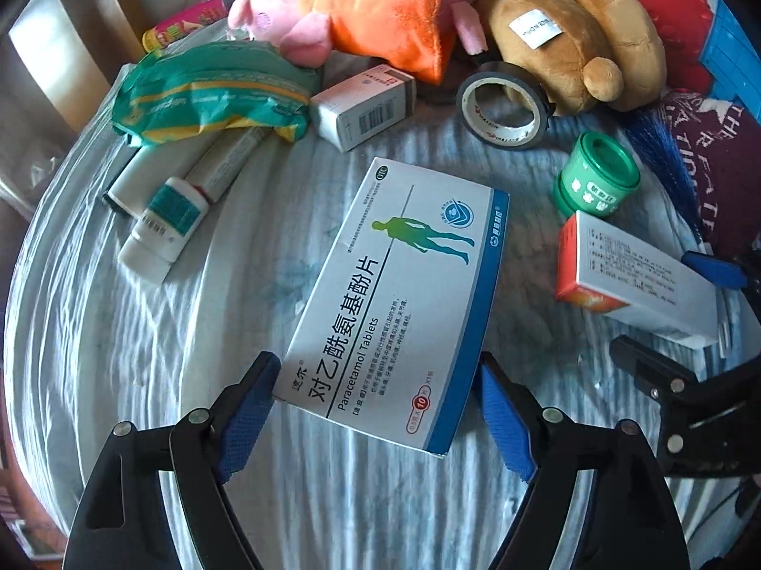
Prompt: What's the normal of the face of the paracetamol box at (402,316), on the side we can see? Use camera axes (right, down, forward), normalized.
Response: (-0.03, -0.32, -0.95)

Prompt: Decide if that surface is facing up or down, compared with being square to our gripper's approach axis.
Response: Up.

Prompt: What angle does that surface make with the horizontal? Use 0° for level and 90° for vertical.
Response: 1 degree.

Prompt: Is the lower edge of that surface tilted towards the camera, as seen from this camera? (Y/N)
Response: Y

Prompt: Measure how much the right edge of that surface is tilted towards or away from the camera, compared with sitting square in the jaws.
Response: Towards by 4 degrees.

